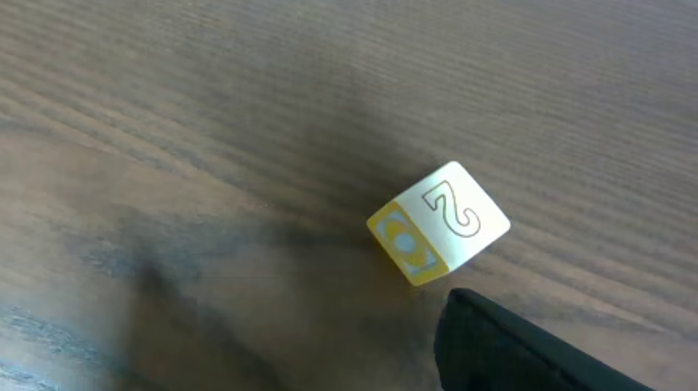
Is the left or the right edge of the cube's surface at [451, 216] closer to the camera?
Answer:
Left
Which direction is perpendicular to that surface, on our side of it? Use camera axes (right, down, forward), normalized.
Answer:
(0.25, -0.29, -0.92)
